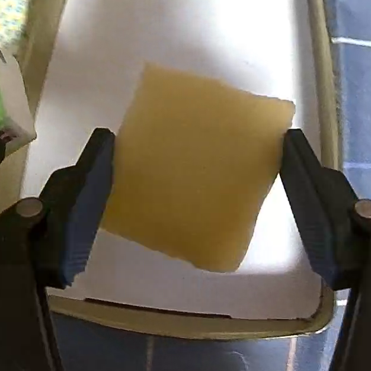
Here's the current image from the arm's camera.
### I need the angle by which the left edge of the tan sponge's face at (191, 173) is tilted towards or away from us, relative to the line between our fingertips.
7 degrees away from us

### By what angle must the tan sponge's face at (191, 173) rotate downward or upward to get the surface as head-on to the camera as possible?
turn it 1 degree downward

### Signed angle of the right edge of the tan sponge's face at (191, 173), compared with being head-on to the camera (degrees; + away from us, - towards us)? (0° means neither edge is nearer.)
-7

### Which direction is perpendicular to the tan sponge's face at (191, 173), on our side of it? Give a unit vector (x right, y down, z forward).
(-0.14, 0.01, -0.99)

